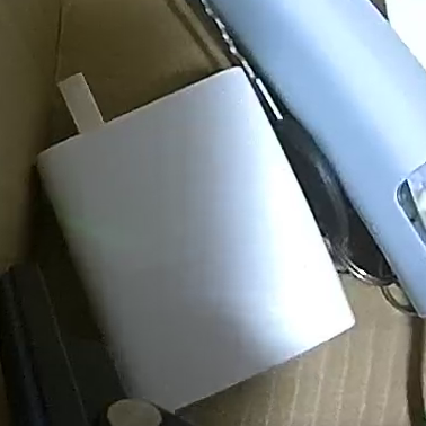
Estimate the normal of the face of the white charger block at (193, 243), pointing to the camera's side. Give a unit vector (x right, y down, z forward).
[0.10, -0.09, -0.99]
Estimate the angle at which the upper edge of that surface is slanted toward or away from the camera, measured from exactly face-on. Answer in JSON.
{"direction": "away", "degrees": 3}
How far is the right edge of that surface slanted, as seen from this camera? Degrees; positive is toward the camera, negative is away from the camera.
-4
